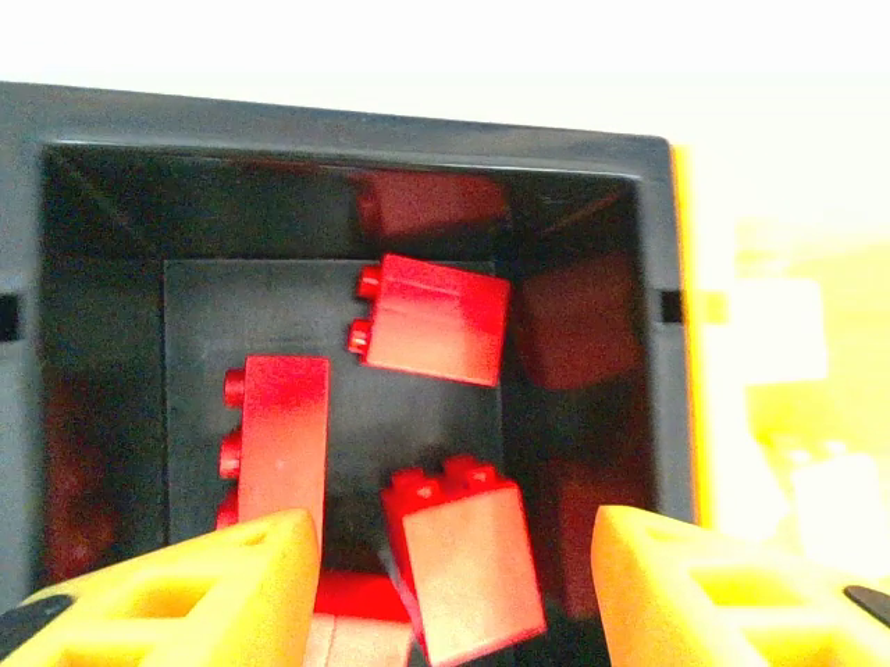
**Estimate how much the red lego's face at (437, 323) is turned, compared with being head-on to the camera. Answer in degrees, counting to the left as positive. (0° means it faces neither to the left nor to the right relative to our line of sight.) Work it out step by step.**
Normal (right, down, forward): (0.28, -0.01, -0.96)
Result: -16

